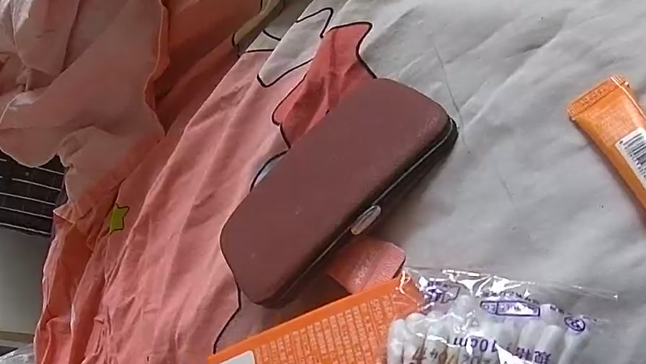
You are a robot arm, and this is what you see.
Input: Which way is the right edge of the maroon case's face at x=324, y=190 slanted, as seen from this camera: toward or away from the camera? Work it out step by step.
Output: Normal (right, down, forward): [-0.55, -0.52, -0.65]
Result: Toward.
